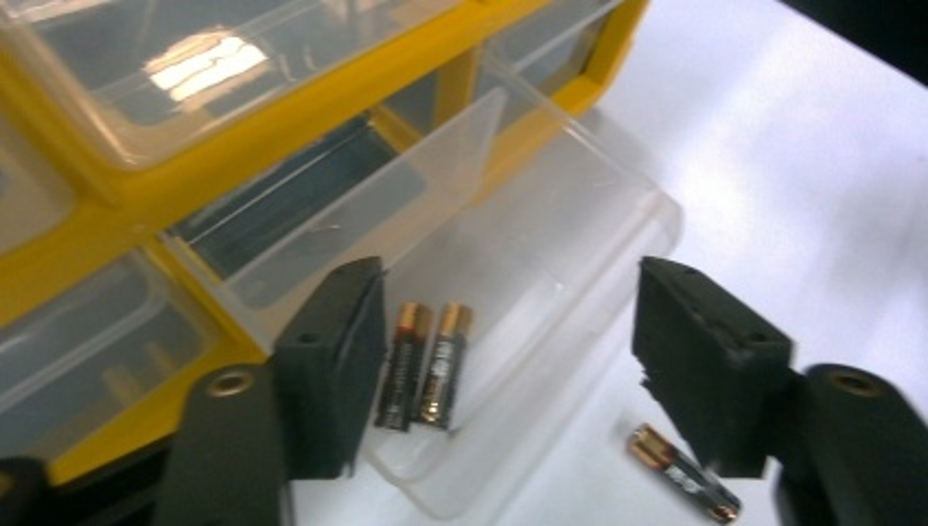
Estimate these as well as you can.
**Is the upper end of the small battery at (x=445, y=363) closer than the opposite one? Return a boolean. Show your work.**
Ends: upper (x=460, y=304); lower (x=430, y=426)
Axis, lower to upper (right, down, forward): [0.22, -0.87, 0.45]
Result: False

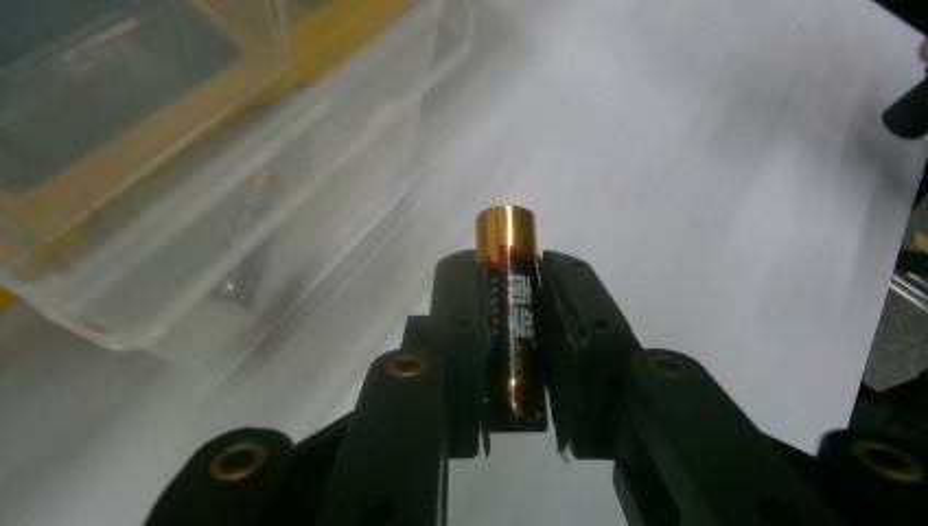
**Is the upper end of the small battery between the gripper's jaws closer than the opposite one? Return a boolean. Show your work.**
Ends: upper (x=504, y=206); lower (x=518, y=431)
Axis, lower to upper (right, down, forward): [-0.01, -0.87, 0.50]
Result: False

